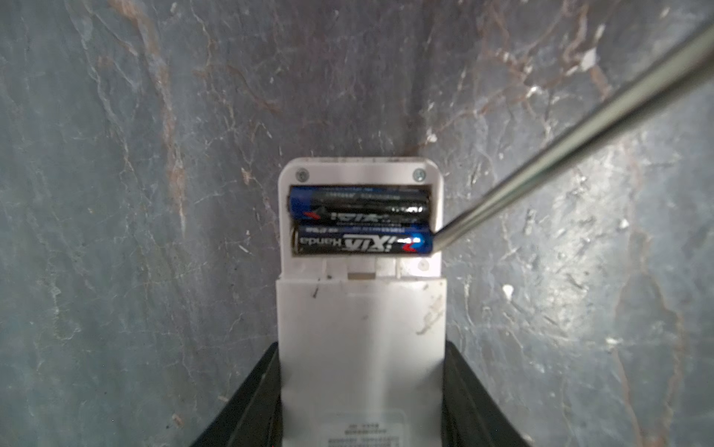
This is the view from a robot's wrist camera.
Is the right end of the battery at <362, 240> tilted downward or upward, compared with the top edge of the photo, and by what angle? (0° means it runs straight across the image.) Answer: 0°
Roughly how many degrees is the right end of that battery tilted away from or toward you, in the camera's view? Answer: 1° toward me
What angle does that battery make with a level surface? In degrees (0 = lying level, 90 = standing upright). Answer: 13°
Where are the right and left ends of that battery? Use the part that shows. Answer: <432, 240> and <293, 241>
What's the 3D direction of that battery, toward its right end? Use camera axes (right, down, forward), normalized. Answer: [1.00, -0.01, -0.04]
